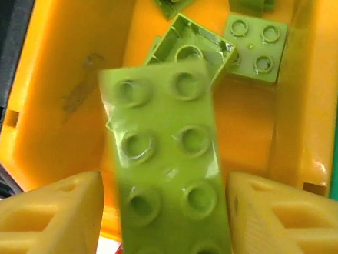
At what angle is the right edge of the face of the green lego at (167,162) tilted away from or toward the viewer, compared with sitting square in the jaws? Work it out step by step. Normal (right, down, forward): (-0.02, 0.10, -0.99)
Line between the fingertips: (1.00, -0.01, 0.02)
Result: 2 degrees toward
